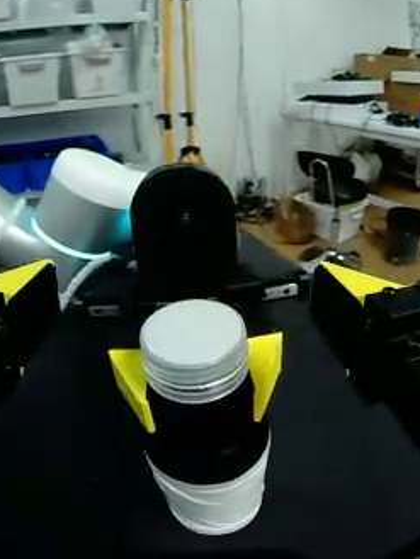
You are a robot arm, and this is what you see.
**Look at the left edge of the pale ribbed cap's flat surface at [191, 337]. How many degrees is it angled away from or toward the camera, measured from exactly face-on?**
7° away

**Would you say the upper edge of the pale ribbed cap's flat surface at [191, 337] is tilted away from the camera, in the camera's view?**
yep

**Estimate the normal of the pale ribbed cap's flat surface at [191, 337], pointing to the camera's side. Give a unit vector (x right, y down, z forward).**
(-0.07, -0.76, -0.64)

